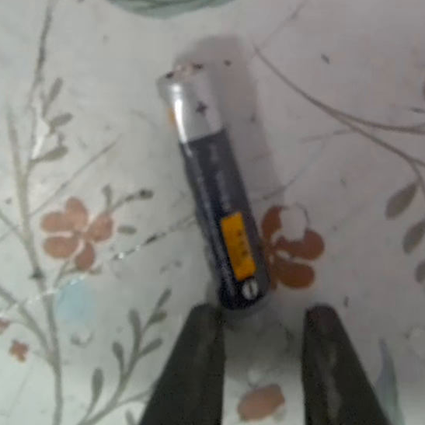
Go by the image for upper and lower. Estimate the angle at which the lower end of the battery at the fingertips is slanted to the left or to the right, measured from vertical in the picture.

right by 16 degrees

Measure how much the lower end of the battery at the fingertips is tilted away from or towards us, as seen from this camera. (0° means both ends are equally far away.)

away by 17 degrees

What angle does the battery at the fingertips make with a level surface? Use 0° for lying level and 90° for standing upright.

5 degrees

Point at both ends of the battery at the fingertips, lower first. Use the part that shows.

<253, 308> and <182, 65>

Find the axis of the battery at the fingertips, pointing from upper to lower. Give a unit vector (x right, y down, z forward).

x=0.30, y=0.89, z=0.33

